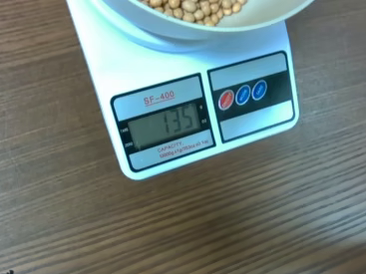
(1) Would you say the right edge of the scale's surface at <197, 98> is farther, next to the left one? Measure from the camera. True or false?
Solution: True.
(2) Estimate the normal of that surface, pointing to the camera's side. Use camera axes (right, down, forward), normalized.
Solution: [0.32, 0.09, -0.94]
